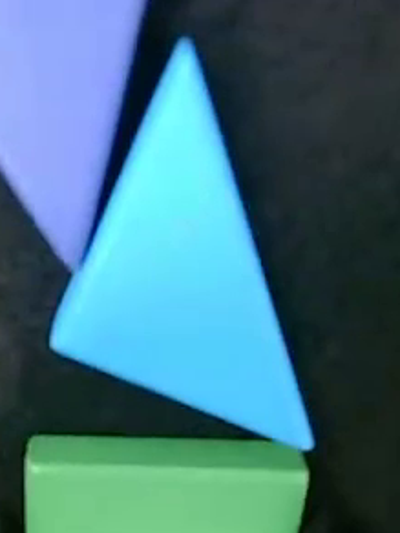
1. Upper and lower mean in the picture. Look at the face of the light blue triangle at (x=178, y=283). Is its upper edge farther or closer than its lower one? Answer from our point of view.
closer
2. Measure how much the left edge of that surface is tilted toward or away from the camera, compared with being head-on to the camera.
7 degrees toward
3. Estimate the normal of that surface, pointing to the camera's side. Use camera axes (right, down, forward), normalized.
(0.14, 0.35, -0.93)
